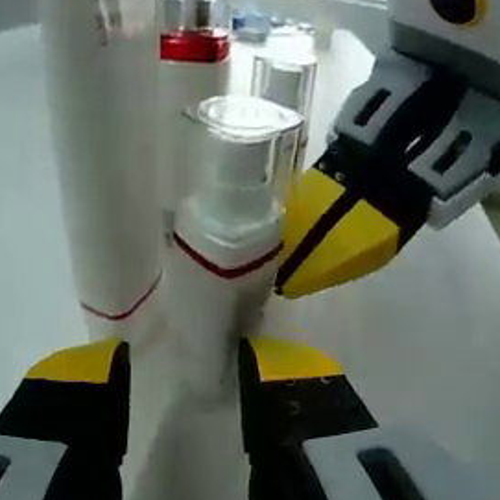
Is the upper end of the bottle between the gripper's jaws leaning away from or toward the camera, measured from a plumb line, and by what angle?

7 deg away

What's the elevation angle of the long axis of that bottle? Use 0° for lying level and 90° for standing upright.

83 deg

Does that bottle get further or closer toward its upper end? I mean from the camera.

closer

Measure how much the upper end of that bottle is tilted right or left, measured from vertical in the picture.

10 deg right

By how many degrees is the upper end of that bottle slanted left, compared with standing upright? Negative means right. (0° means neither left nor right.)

-2

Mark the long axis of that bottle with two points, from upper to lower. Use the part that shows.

(248,96) and (196,400)

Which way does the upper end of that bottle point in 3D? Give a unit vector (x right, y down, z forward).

(0.16, -0.83, -0.53)

